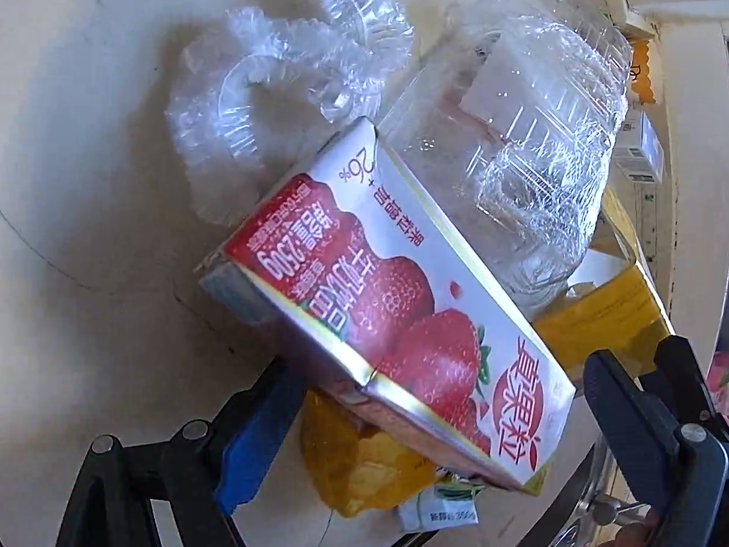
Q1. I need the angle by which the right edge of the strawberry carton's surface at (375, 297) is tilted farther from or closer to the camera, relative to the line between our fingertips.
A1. 44 degrees farther

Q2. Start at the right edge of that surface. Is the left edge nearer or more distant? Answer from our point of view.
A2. nearer

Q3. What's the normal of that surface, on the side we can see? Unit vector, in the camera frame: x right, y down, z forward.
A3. (0.55, -0.09, -0.83)

